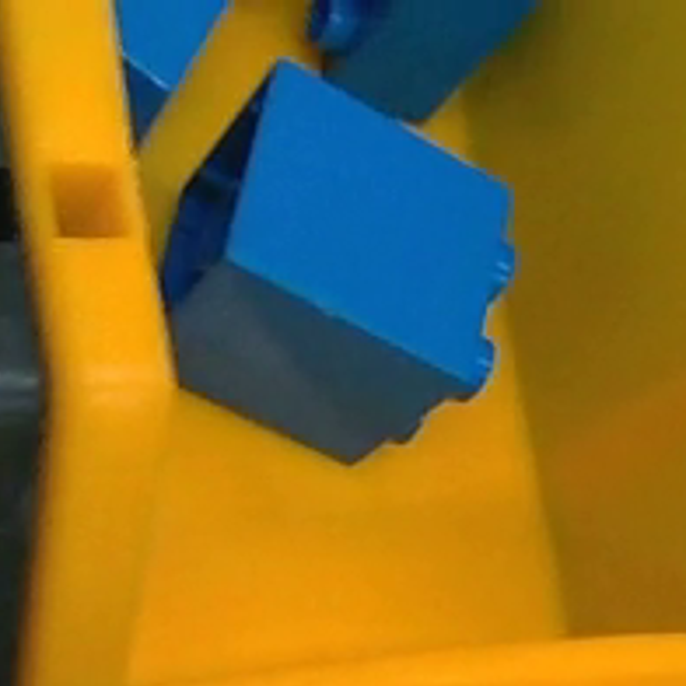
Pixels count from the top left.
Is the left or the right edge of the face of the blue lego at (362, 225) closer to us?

The left edge.

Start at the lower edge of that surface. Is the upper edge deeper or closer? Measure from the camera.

Deeper.

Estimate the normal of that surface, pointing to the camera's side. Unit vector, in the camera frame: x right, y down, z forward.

(0.46, -0.39, -0.80)

